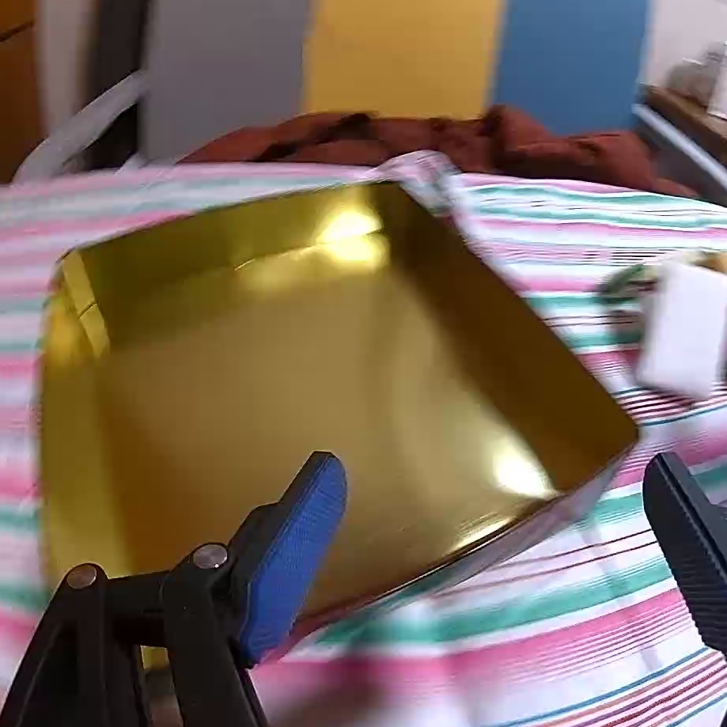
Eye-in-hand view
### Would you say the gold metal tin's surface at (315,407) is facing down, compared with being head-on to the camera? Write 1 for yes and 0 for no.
0

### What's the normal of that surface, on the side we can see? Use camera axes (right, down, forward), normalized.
x=0.03, y=-0.67, z=-0.74

